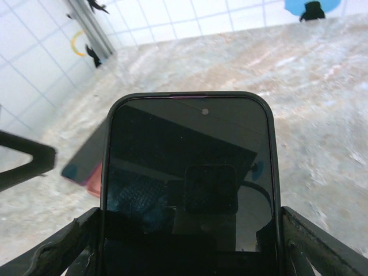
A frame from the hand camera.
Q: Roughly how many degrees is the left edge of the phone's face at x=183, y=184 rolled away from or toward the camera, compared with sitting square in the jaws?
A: away from the camera by 4 degrees
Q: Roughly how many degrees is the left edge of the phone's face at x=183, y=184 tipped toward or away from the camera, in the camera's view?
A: away from the camera by 6 degrees
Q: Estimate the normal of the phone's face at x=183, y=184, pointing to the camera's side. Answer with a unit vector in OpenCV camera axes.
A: x=-0.09, y=-0.22, z=-0.97
